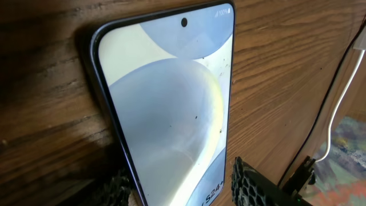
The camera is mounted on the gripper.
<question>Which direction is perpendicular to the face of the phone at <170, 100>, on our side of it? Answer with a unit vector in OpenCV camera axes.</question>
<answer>[0.64, 0.35, -0.68]</answer>
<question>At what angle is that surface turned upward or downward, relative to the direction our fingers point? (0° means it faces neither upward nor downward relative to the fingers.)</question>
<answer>1 deg down</answer>
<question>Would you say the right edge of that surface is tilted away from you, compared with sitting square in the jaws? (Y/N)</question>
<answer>Y</answer>
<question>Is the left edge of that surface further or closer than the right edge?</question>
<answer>Closer</answer>
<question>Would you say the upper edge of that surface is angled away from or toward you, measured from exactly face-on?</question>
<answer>Toward</answer>
